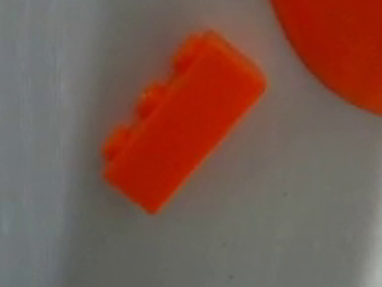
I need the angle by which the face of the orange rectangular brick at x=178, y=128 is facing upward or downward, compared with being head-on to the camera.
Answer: 17 degrees down
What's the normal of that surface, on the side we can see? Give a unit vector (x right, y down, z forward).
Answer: (-0.01, 0.31, -0.95)
